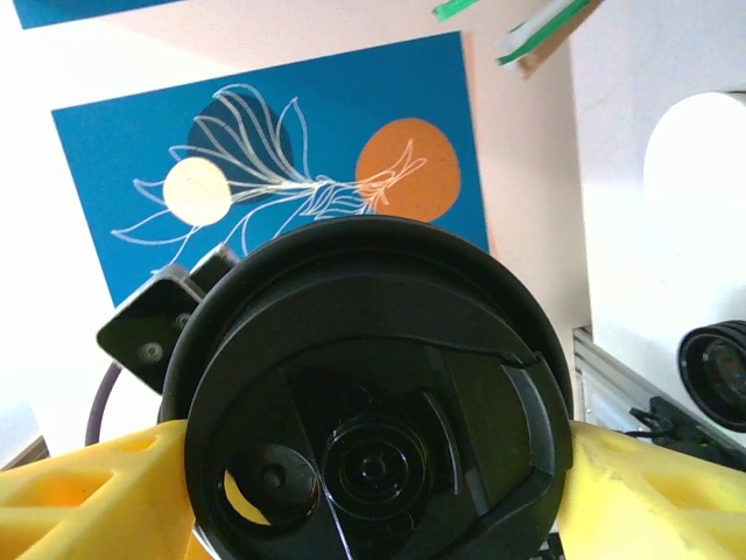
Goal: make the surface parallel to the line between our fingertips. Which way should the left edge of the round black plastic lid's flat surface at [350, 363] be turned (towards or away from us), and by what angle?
Turn it away from us by 1°
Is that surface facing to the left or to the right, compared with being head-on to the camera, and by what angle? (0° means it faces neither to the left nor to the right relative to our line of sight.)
Left by 2°
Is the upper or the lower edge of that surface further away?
Lower
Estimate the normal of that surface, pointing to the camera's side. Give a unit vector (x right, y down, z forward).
[0.01, 0.13, -0.99]
